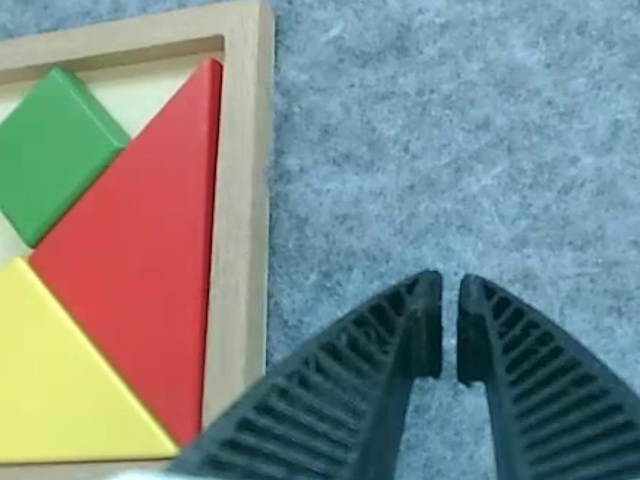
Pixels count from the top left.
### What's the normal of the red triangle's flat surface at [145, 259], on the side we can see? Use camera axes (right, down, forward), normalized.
x=-0.41, y=-0.14, z=-0.90

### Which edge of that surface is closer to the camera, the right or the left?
The right edge.

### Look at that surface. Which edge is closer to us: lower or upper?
The lower edge.

